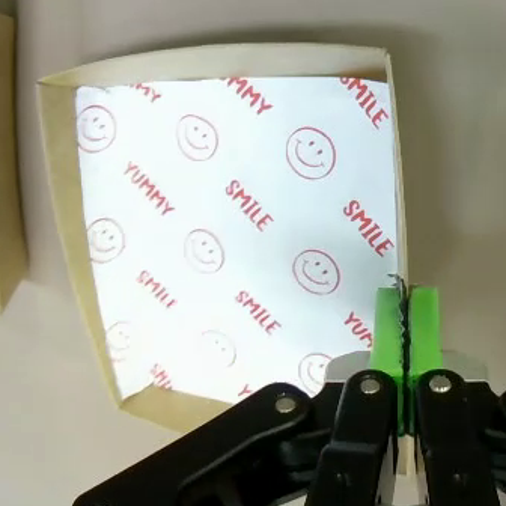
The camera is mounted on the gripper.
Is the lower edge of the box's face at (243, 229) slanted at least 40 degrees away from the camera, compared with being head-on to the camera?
No
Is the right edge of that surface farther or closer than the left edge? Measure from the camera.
Closer
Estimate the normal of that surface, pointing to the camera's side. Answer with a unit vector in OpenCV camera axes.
x=-0.42, y=0.36, z=-0.83
